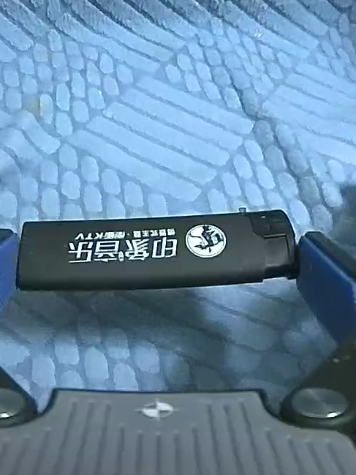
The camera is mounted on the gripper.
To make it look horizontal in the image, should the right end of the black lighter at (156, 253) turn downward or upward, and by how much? turn it down by 1°
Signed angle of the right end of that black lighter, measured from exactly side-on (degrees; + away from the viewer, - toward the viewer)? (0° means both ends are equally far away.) 2
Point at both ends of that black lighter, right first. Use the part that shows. (297, 248) and (15, 252)
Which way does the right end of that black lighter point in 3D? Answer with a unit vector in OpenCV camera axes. [1.00, -0.02, 0.08]
